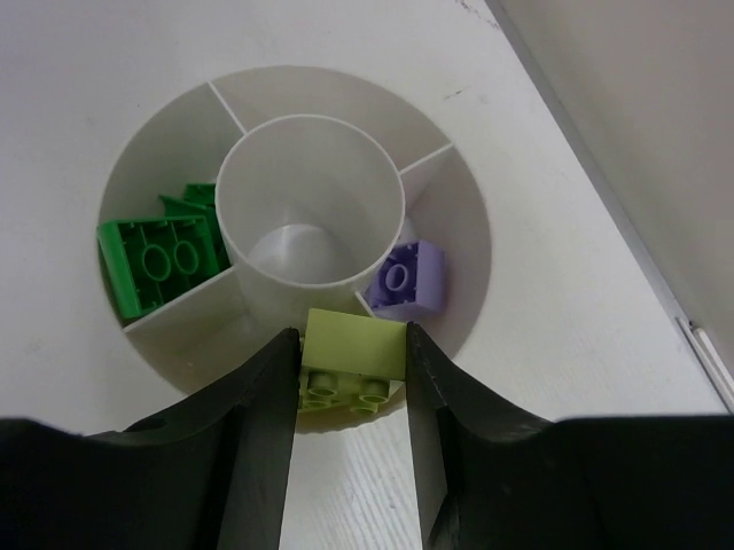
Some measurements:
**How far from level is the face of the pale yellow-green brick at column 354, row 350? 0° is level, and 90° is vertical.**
5 deg

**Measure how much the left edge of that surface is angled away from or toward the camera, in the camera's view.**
4 deg toward

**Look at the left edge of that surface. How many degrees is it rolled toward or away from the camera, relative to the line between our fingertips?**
6 deg toward

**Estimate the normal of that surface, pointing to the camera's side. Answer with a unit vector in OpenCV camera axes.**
(0.09, -0.29, -0.95)

